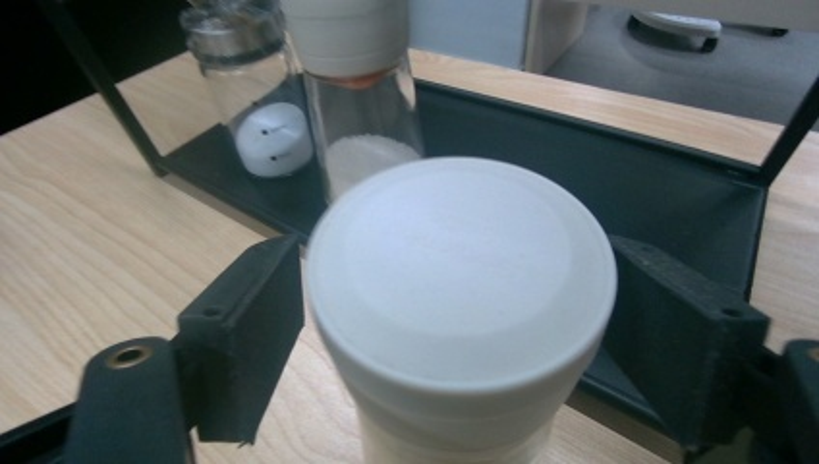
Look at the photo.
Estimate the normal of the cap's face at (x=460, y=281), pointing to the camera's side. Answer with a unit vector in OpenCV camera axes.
[-0.08, -0.69, -0.72]
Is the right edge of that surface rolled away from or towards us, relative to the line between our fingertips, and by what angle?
5° towards
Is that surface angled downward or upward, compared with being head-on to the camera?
up
